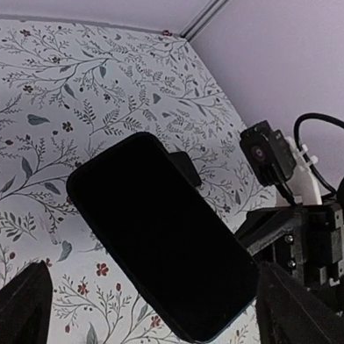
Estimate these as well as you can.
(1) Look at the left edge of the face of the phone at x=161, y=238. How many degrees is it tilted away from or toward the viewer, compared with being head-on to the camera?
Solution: 12 degrees toward the viewer
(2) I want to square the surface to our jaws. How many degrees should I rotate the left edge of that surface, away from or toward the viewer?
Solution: Turn it 11 degrees away from the viewer
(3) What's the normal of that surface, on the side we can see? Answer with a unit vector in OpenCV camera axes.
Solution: [0.24, -0.26, -0.93]
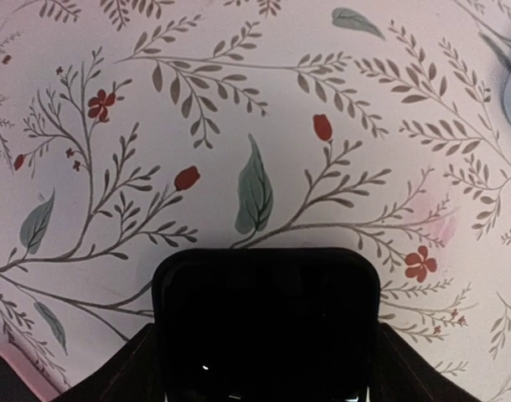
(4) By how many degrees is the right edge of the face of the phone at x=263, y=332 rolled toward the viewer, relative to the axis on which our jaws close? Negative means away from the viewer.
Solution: -2
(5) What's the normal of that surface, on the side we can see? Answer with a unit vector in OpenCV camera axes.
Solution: [0.00, -0.01, -1.00]
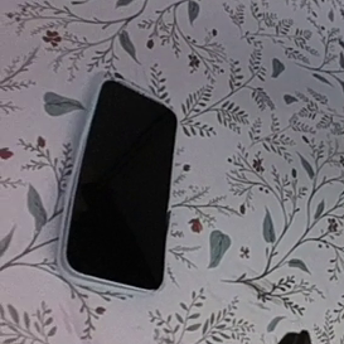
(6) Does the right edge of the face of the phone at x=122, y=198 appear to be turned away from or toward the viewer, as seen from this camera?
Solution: Away from the viewer
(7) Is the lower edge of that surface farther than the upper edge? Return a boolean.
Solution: False
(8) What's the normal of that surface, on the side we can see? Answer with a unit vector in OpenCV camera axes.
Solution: [0.49, -0.38, -0.78]
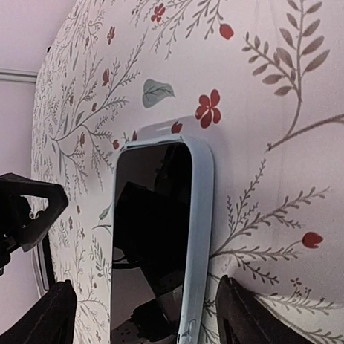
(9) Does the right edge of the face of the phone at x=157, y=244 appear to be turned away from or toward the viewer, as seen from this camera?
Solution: Toward the viewer
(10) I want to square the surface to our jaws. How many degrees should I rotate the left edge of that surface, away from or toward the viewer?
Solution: Turn it 55 degrees toward the viewer
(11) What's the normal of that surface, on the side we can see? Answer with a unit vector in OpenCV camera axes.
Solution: [-0.75, -0.03, -0.66]
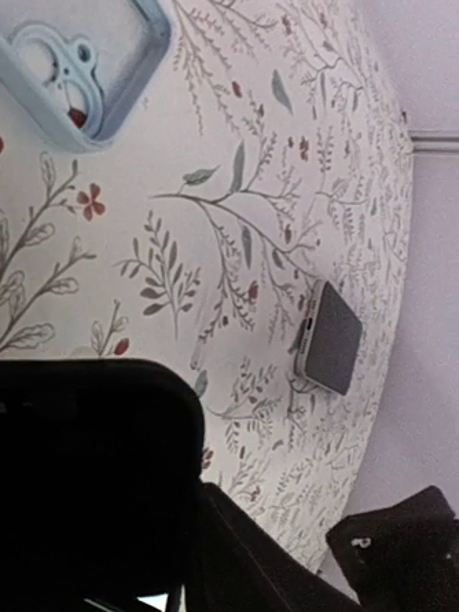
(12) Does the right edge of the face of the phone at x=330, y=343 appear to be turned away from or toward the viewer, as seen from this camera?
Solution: Away from the viewer
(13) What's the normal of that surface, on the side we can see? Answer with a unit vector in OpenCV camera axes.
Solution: [0.85, 0.15, -0.51]
